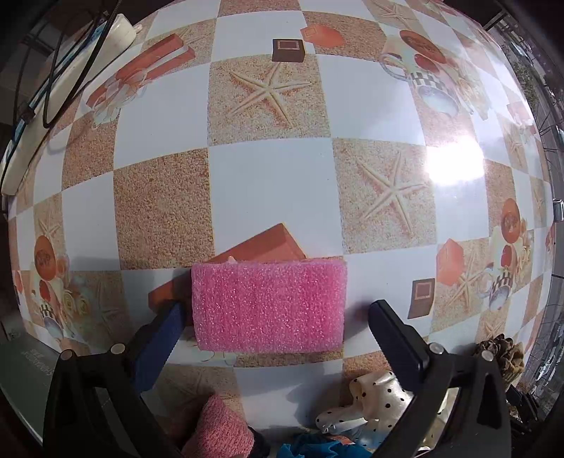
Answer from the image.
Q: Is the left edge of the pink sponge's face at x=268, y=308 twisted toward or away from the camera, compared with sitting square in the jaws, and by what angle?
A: away by 2°
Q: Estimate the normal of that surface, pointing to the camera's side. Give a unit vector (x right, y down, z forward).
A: [0.01, -0.02, -1.00]
